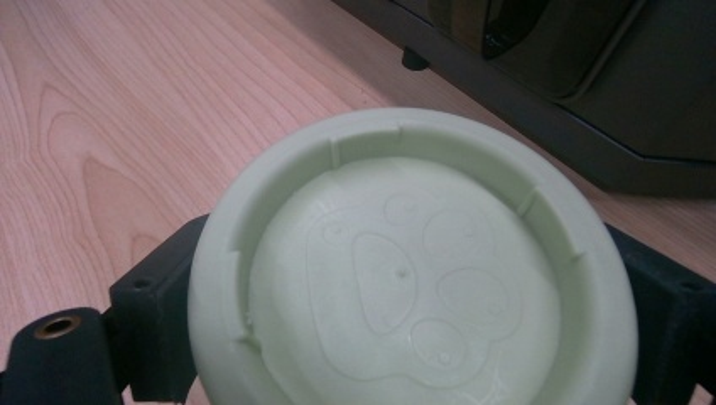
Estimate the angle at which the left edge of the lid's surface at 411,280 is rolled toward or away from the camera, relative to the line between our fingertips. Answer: 1 deg toward the camera
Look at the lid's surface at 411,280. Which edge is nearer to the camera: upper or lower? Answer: the lower edge
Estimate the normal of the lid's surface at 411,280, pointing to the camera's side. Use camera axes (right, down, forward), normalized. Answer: x=0.03, y=-0.47, z=-0.88
